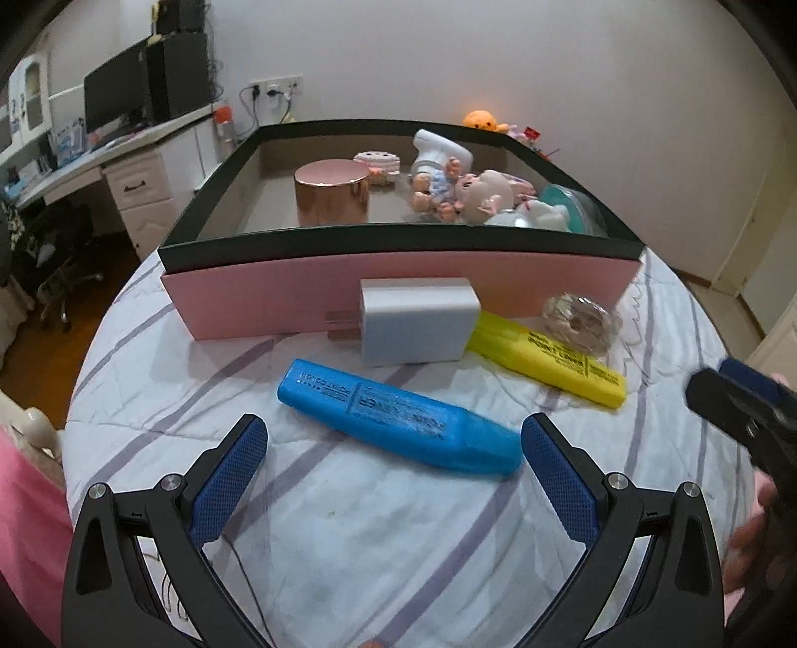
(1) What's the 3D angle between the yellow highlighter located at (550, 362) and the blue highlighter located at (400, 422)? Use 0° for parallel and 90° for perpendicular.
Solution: 6°.
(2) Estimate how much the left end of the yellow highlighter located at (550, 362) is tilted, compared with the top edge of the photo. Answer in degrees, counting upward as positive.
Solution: 25
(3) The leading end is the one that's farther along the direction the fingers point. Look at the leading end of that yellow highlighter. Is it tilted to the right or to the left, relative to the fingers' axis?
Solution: Left.
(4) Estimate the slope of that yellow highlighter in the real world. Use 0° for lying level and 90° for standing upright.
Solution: 2°.
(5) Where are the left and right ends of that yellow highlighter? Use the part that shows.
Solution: (474, 328) and (625, 398)
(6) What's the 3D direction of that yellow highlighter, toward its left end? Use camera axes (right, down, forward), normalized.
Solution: [-0.90, -0.40, 0.19]
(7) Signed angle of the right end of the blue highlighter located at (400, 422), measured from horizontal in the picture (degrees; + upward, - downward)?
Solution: -20
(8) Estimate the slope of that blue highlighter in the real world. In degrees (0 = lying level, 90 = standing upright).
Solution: 1°.
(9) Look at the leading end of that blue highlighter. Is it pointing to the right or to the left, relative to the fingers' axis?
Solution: Left.
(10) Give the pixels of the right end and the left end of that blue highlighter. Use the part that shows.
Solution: (521, 460) and (283, 375)
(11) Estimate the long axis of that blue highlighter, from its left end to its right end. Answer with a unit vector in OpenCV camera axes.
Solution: [0.94, 0.30, -0.18]
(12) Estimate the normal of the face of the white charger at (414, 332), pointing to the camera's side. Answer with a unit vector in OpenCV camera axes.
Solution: [0.16, 0.69, -0.71]
